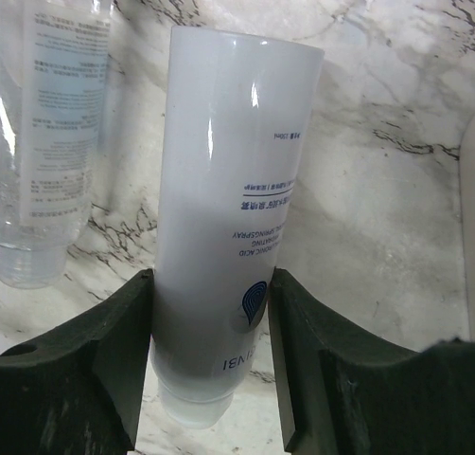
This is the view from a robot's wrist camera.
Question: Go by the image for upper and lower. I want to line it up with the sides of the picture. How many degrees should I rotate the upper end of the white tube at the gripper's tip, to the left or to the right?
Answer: Turn it to the left by 8°

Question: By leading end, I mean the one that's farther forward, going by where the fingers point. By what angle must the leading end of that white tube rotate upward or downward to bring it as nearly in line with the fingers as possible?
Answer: Turn it downward by 65°

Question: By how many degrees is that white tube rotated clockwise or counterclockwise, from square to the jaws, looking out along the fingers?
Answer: Clockwise by 10°

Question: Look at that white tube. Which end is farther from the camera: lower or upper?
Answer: The lower end

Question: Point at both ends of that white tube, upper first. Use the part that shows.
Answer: (x=250, y=35) and (x=193, y=427)

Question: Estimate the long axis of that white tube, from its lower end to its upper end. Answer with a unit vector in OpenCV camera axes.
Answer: (0.15, -0.90, -0.41)

